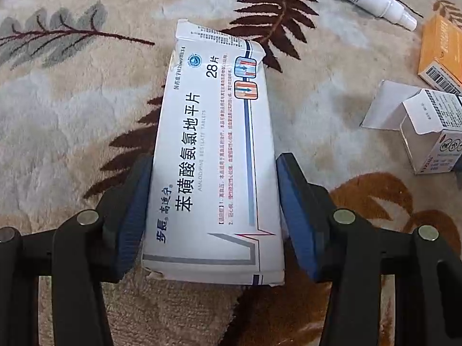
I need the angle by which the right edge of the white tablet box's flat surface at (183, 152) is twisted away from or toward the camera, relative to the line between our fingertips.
6 degrees away
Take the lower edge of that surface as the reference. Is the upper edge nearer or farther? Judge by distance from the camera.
farther
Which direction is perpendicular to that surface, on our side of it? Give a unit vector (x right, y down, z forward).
(0.16, -0.37, -0.91)
